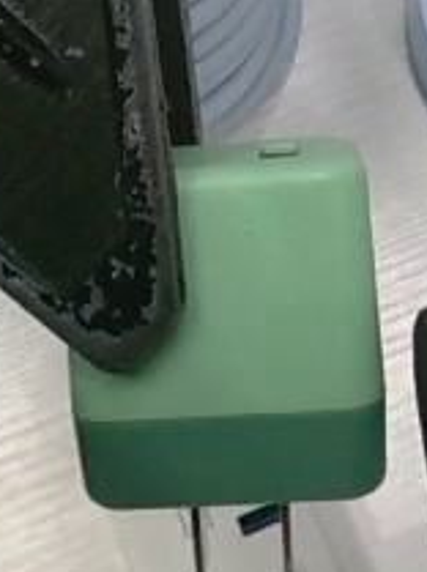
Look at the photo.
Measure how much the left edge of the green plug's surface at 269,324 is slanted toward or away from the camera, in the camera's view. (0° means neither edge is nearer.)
0 deg
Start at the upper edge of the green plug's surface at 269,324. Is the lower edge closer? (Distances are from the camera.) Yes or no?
no
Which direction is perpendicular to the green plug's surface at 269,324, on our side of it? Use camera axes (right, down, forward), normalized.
[-0.06, 0.20, -0.98]
